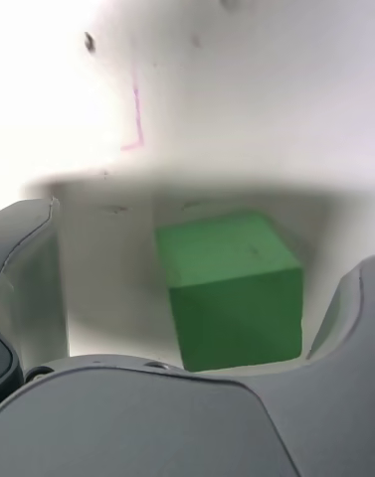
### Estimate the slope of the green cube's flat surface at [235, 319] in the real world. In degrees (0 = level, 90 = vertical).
8°.

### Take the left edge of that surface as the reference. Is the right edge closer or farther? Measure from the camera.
Farther.

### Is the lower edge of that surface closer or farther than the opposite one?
Farther.

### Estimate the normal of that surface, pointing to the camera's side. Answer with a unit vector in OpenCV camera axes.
[0.21, 0.39, -0.90]

